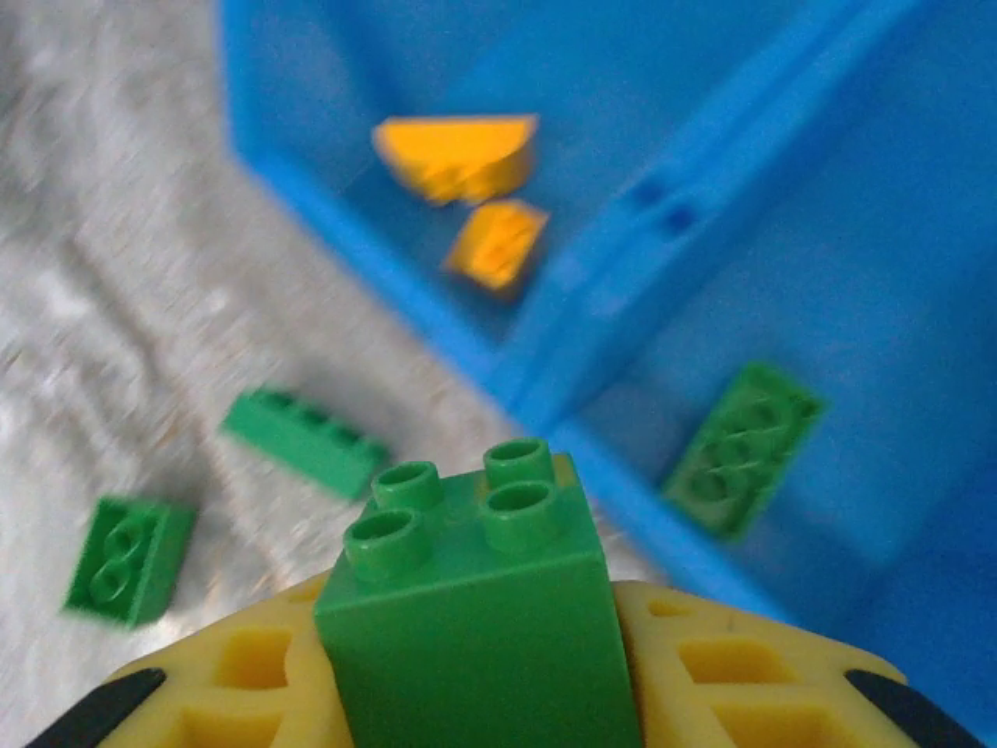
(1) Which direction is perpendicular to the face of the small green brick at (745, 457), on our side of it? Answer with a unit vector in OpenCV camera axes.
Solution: [-0.23, -0.25, -0.94]
